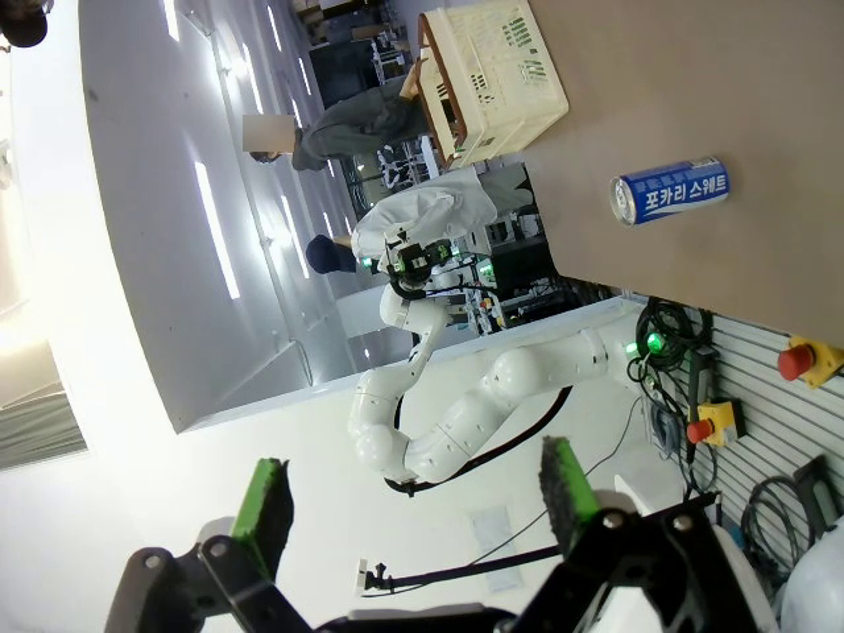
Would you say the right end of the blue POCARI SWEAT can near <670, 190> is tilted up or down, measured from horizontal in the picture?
up
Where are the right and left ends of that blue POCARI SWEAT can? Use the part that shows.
<728, 176> and <611, 206>
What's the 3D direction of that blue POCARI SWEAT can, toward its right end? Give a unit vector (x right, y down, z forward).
[0.95, -0.30, -0.01]
